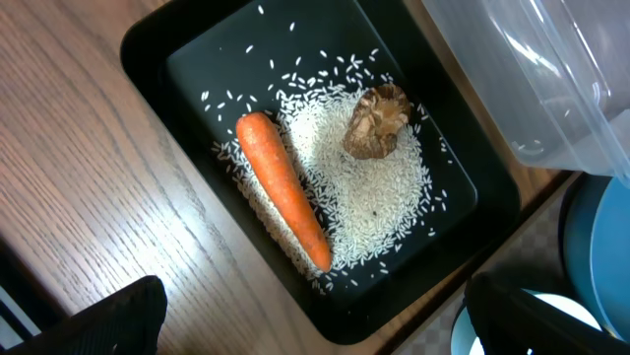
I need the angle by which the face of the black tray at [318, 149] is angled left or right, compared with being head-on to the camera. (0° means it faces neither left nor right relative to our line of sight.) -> Right by 7°
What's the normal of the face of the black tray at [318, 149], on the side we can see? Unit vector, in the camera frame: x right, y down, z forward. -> (0.12, 0.05, -0.99)
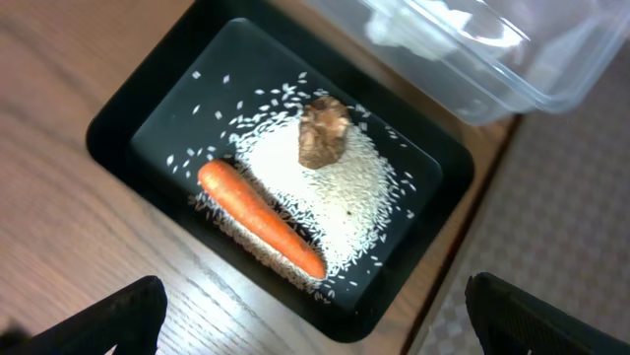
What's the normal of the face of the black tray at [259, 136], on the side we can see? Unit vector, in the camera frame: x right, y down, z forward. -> (0.04, -0.09, -1.00)
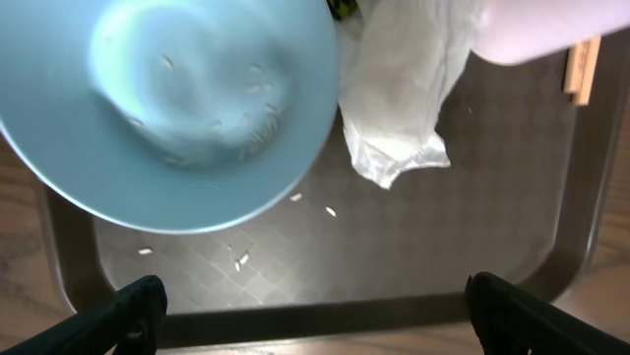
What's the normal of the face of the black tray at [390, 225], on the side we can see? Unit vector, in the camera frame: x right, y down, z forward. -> (0.13, 0.21, -0.97)
